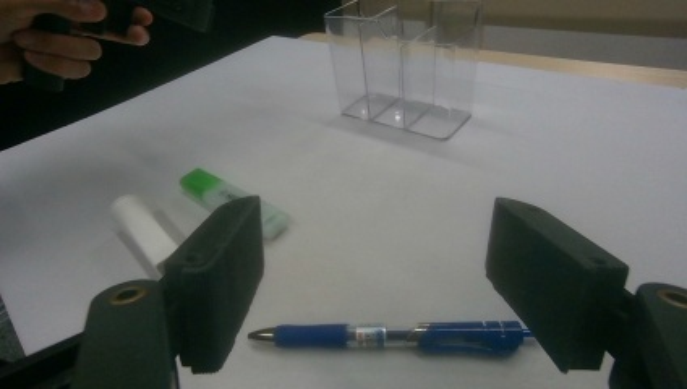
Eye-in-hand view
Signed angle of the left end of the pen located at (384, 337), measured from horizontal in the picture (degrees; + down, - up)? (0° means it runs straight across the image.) -1
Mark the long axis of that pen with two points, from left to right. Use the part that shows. (248, 335) and (531, 338)
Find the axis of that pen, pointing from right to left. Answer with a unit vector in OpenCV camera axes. (-0.99, 0.05, 0.15)
